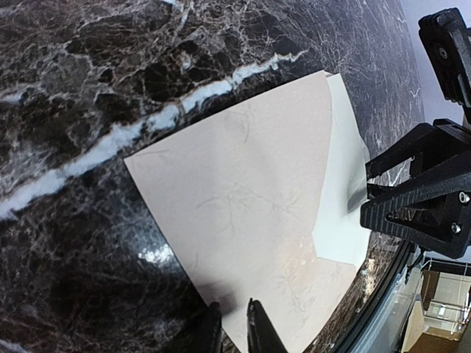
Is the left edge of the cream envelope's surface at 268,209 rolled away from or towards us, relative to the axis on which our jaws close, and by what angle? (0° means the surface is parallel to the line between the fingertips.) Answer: Towards by 38°
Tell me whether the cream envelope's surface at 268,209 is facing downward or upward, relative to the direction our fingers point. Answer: Up
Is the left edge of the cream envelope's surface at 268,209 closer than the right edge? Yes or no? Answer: Yes
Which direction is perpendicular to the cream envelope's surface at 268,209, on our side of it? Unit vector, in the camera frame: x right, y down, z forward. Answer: [0.63, 0.03, -0.78]
